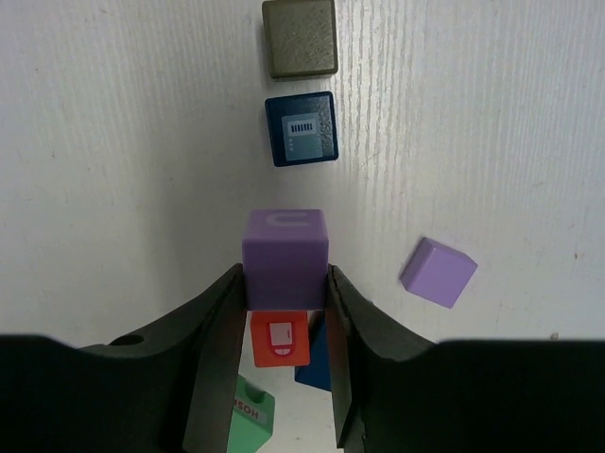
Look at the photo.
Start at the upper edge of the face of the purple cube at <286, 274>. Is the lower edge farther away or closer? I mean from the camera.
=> Farther away.
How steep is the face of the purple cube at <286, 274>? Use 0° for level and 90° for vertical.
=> 7°.
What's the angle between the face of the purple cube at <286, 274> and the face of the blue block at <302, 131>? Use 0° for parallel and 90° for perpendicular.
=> 7°.
